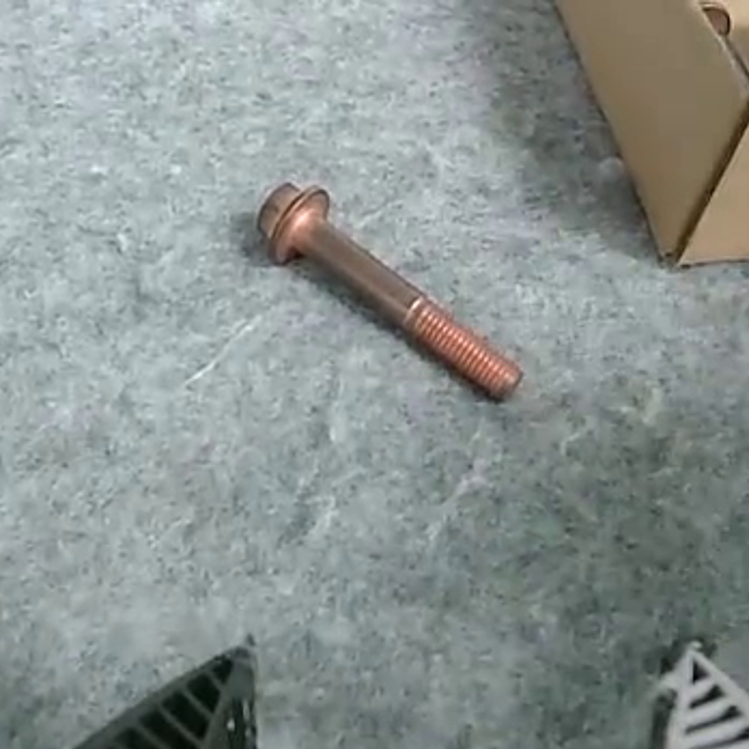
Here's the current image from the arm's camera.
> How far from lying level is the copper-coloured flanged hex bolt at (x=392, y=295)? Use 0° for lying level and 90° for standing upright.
5°
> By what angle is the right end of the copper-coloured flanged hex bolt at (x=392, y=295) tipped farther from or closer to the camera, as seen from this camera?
Closer to the camera by 20°
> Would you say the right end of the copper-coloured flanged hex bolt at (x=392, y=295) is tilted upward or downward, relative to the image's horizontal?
Downward
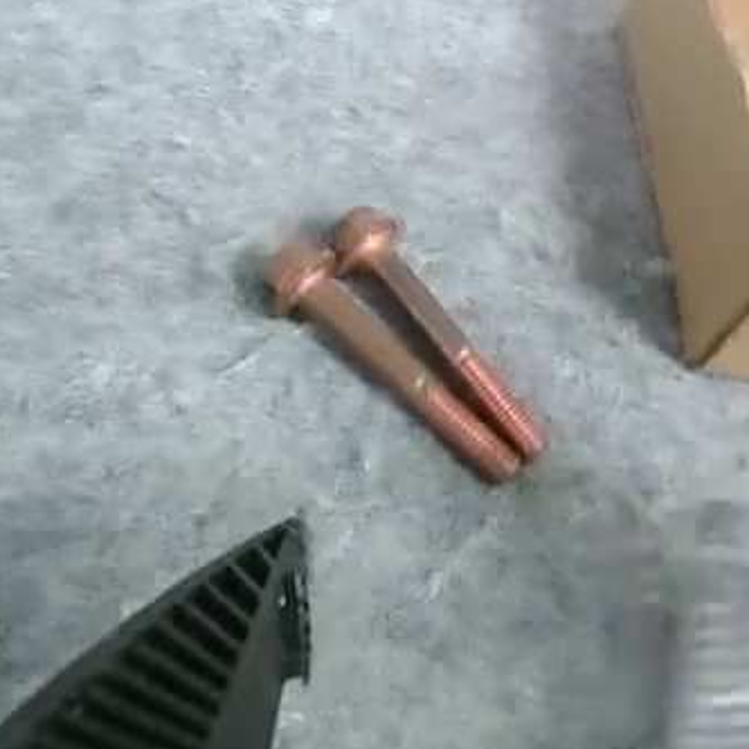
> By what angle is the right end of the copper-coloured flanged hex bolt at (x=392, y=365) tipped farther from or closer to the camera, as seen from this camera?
Closer to the camera by 9°
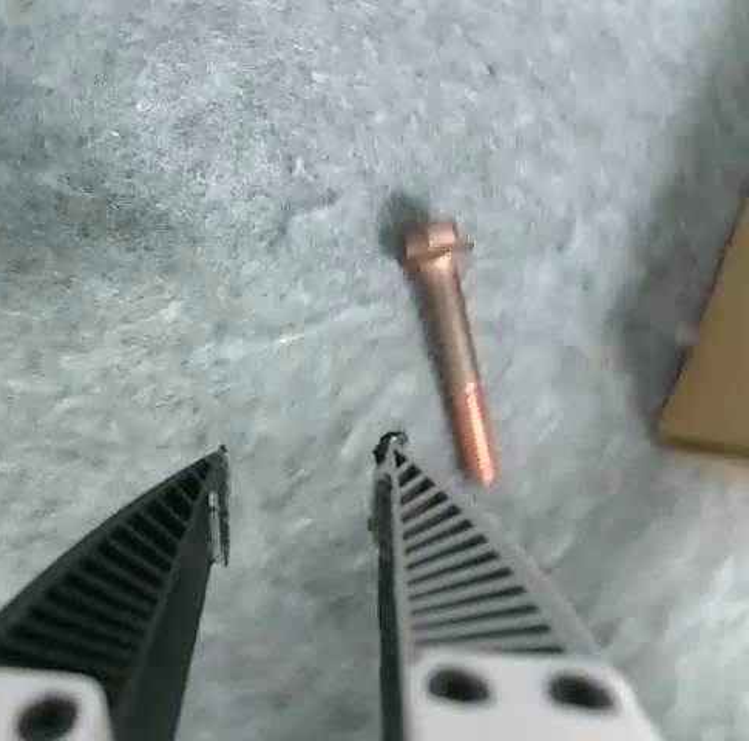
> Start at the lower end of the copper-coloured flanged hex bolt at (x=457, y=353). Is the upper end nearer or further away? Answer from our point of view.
Nearer
